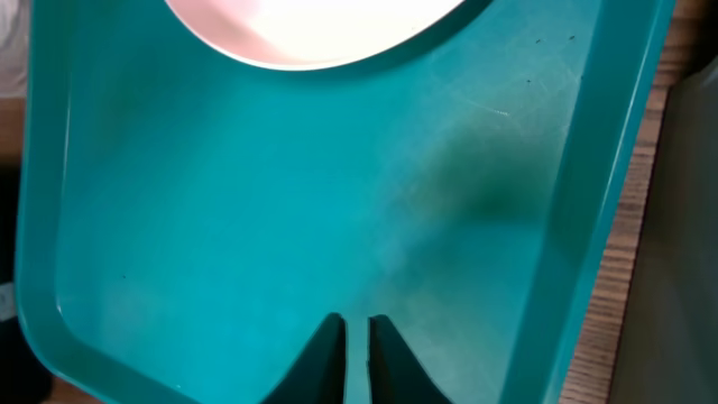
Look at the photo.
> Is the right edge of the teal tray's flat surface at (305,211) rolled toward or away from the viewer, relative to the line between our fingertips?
toward
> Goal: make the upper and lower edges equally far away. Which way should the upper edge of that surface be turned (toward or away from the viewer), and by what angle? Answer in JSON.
{"turn": "away", "degrees": 6}
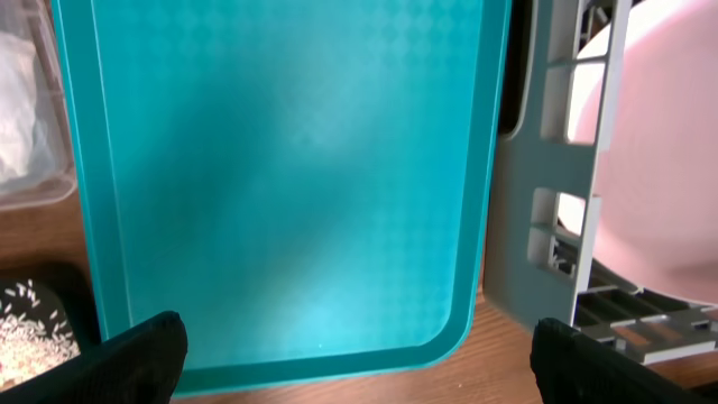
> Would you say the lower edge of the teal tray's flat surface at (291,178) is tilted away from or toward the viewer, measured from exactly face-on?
away
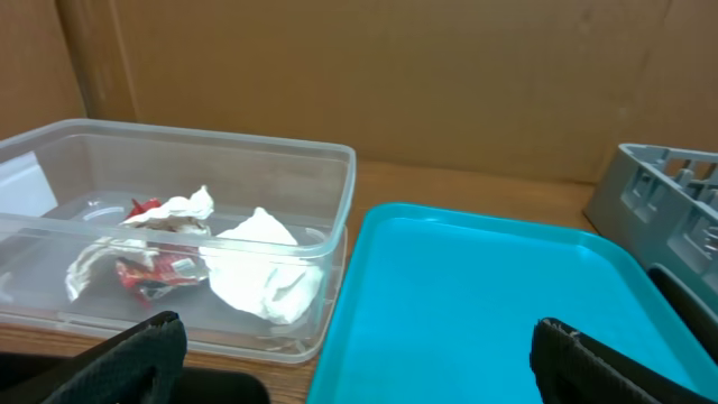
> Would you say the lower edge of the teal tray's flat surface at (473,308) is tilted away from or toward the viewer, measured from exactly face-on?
toward
